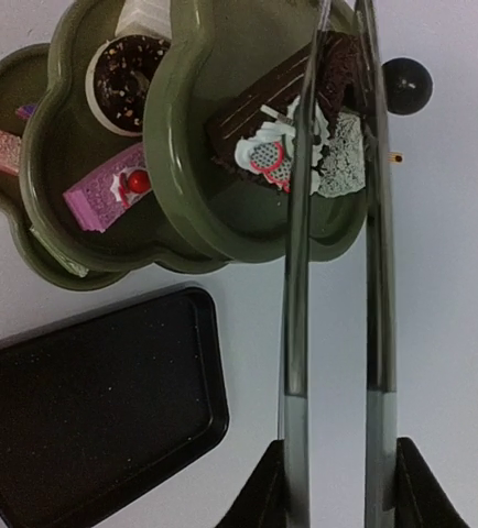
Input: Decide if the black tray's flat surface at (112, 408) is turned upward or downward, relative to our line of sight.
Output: down
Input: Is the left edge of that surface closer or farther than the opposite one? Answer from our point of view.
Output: closer
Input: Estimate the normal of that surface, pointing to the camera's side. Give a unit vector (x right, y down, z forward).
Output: (0.71, 0.13, -0.70)
